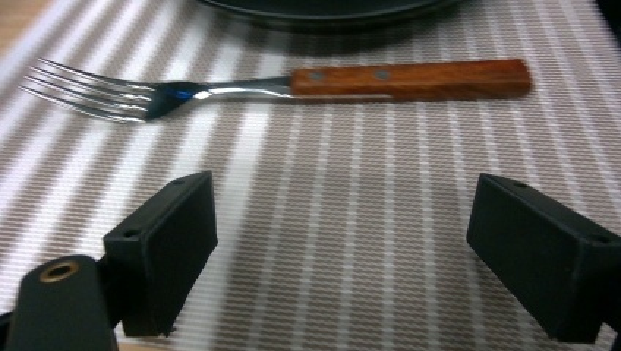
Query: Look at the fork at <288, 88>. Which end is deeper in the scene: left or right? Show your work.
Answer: Ends: right <531, 74>; left <24, 104>
Axis, left to right (right, down, forward): x=0.99, y=-0.02, z=-0.14
Result: Left.
